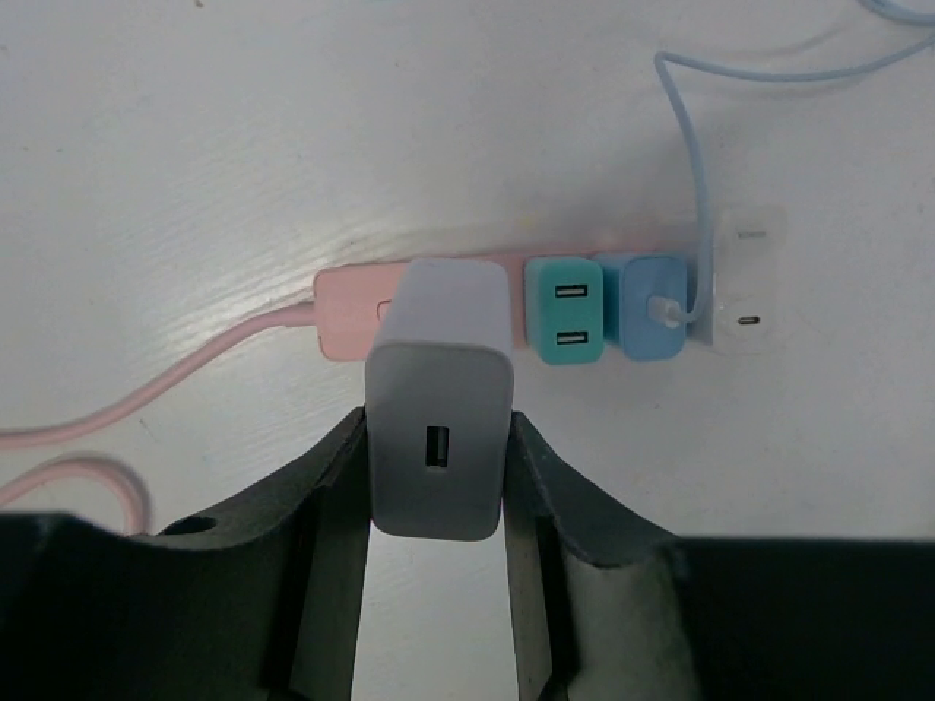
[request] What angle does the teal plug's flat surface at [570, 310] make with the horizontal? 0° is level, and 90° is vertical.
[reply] 3 deg
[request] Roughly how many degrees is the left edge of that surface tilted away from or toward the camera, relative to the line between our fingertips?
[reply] 0 deg
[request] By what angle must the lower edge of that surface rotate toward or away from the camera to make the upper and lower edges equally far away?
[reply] Turn it 8 deg toward the camera
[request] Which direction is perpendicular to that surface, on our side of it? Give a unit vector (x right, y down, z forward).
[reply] (0.00, 0.20, -0.98)
